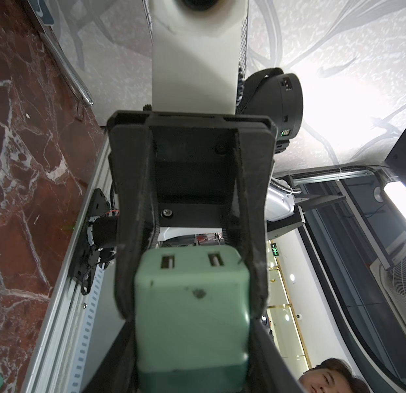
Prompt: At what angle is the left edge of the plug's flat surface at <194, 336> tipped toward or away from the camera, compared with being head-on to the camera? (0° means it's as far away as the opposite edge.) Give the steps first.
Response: Normal (right, down, forward): (0.13, 0.07, -0.99)
Result: 6° toward.

